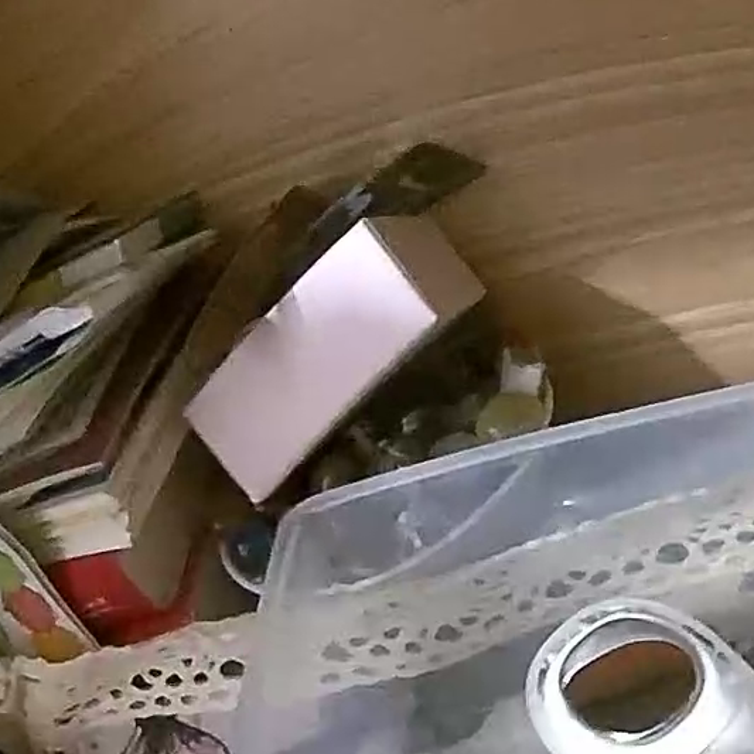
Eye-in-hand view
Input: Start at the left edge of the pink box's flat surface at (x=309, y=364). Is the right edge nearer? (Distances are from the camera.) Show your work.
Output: Normal (right, down, forward): (-0.21, 0.25, -0.94)
Result: Yes.
